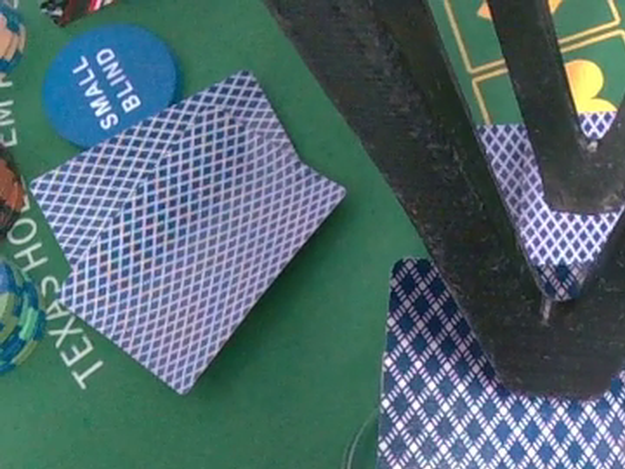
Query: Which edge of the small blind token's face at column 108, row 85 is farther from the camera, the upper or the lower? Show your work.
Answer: Normal (right, down, forward): x=-0.37, y=-0.42, z=-0.83
Result: The upper edge.
